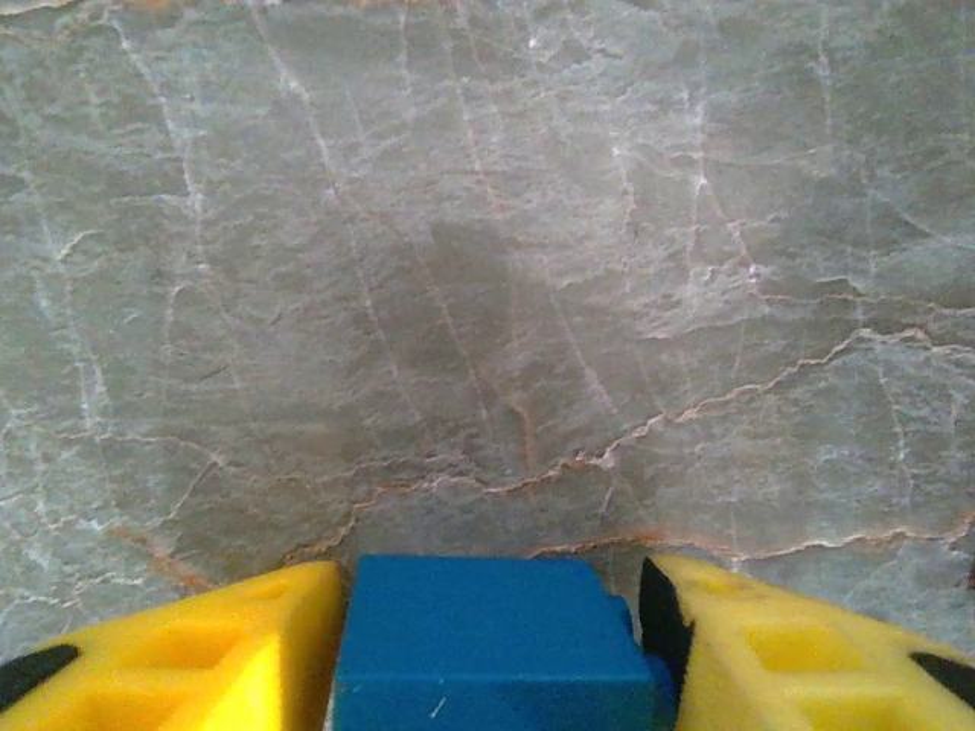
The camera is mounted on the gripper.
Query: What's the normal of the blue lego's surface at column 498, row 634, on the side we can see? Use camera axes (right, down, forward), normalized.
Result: (0.07, -0.96, -0.26)
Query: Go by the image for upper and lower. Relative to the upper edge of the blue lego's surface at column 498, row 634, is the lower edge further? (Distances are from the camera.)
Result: No.
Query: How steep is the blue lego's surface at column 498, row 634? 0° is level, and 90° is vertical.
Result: 82 degrees.
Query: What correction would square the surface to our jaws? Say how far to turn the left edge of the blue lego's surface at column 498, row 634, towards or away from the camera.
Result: Turn it away from the camera by 5 degrees.
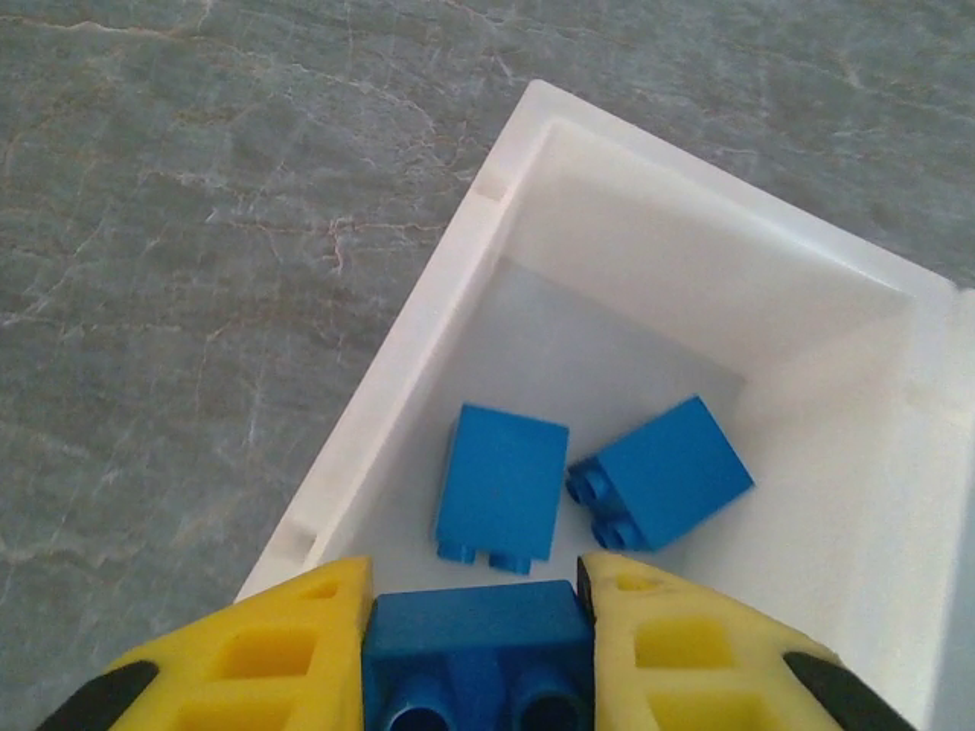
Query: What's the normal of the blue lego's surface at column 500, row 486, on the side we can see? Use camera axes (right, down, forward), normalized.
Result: (0.15, -0.27, -0.95)
